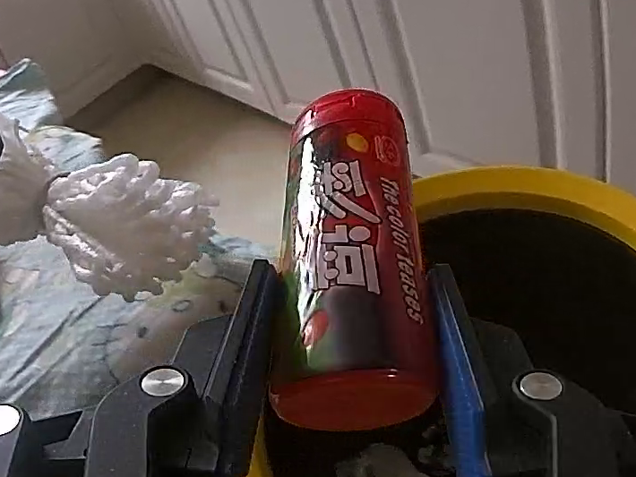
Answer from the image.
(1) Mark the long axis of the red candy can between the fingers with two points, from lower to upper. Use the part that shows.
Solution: <354, 430> and <344, 89>
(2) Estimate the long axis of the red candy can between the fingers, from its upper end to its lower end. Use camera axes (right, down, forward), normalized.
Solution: [-0.01, 0.82, -0.57]
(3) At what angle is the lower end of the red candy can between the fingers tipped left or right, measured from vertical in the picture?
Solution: Right by 2 degrees.
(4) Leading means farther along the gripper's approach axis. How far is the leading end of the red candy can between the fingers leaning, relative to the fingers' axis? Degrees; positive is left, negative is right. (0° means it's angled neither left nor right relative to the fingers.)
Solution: 2
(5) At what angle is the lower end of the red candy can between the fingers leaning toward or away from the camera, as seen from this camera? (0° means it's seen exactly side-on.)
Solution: Toward the camera by 36 degrees.
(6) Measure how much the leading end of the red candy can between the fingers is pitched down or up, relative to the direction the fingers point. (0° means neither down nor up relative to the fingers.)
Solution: Up by 31 degrees.
